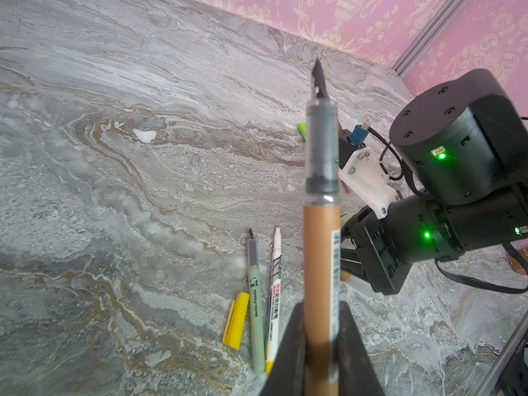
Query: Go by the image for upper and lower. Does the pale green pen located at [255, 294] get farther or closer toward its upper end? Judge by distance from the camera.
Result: farther
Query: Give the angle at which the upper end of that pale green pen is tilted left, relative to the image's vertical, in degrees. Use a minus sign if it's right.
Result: 3
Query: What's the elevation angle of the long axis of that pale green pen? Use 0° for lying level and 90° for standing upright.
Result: 0°
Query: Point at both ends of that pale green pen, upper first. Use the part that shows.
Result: [251, 228] and [259, 372]
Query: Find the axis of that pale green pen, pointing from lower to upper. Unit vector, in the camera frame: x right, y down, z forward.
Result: (-0.09, -0.87, 0.49)
